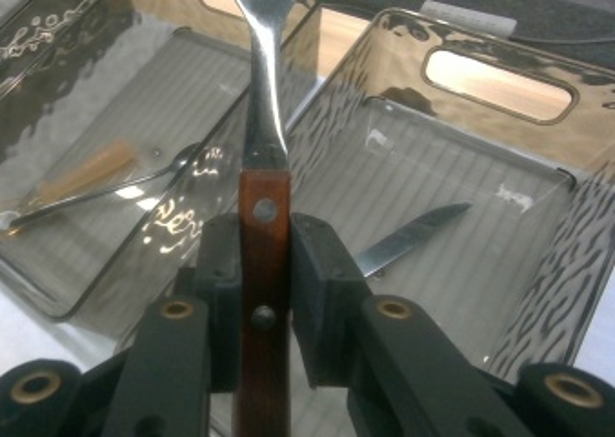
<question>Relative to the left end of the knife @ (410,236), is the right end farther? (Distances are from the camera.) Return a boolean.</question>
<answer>true</answer>
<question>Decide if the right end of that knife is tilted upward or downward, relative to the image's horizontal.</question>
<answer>upward</answer>
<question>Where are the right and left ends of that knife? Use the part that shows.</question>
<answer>(466,200) and (358,268)</answer>
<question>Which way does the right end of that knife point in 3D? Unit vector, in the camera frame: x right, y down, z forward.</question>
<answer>[0.82, -0.50, 0.27]</answer>
